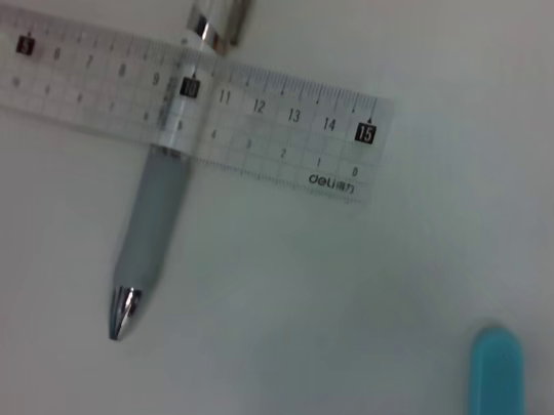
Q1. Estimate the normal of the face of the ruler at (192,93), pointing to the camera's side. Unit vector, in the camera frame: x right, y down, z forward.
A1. [-0.23, -0.11, -0.97]

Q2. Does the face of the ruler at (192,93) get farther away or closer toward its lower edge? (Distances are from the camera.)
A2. Closer

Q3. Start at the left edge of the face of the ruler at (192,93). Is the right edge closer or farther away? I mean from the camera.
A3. Closer

